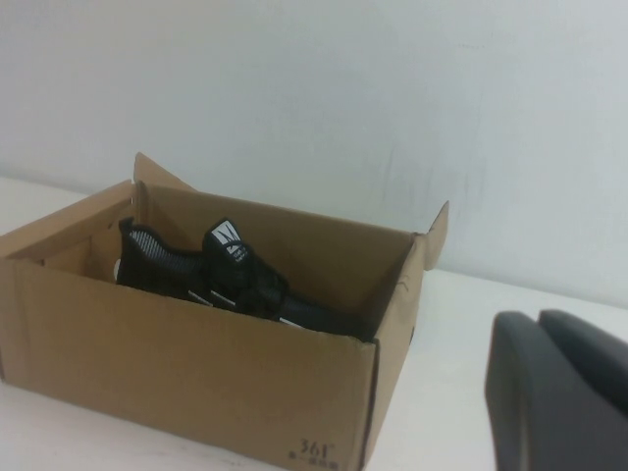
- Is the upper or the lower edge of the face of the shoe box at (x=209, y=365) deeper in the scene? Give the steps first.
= Normal (right, down, forward): x=-0.31, y=0.37, z=-0.88
Result: Lower
